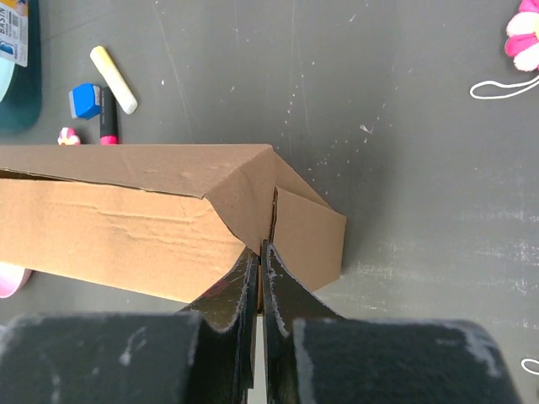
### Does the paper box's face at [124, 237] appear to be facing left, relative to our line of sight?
Yes.

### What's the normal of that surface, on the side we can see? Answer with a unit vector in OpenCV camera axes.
x=-0.41, y=-0.10, z=-0.91

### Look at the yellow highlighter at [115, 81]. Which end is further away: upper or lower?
Upper.

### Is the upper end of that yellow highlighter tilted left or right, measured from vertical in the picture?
Left.

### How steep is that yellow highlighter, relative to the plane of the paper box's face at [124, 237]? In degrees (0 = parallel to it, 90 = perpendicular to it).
6 degrees.

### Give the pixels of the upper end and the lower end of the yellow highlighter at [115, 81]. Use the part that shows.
[94, 47] and [134, 112]

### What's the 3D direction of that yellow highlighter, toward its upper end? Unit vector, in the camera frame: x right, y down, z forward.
x=-0.55, y=-0.81, z=0.22

